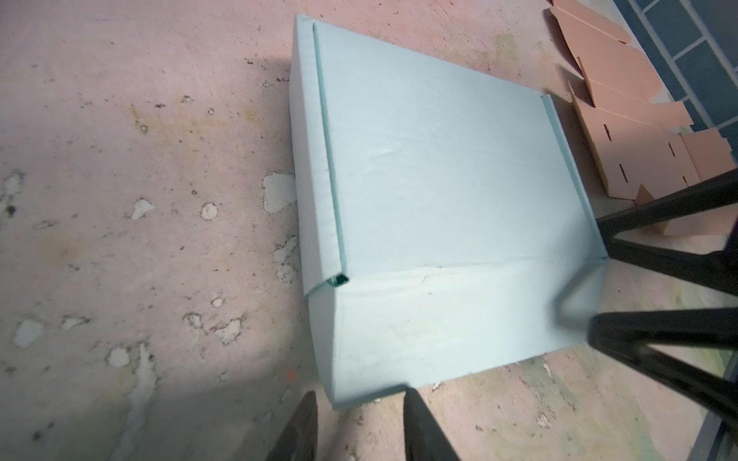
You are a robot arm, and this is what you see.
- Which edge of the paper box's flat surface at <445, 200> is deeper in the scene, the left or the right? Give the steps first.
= Normal (right, down, forward): x=0.40, y=-0.35, z=-0.85
Result: Right.
